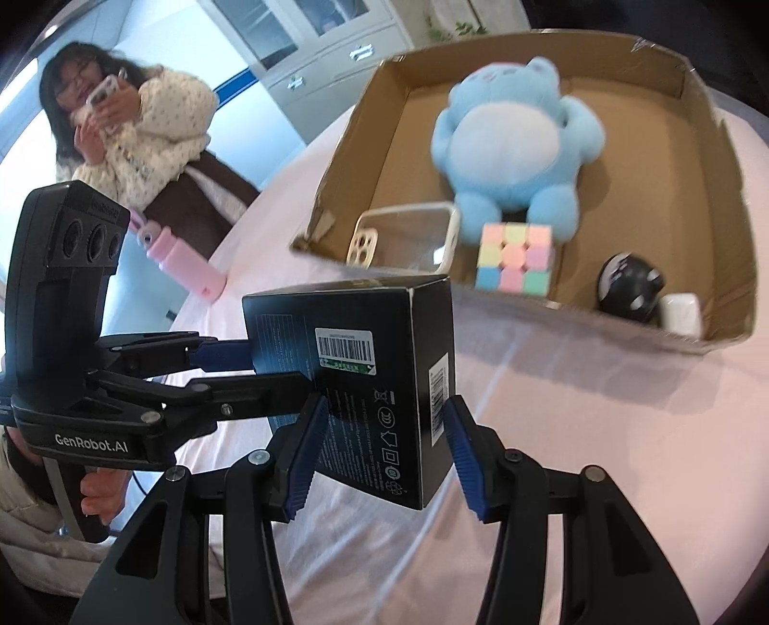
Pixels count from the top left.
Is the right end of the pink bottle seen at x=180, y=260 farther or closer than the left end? Farther
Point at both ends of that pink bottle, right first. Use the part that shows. x=220, y=295 and x=141, y=225
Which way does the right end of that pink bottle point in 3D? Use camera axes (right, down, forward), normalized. x=0.40, y=0.53, z=0.74
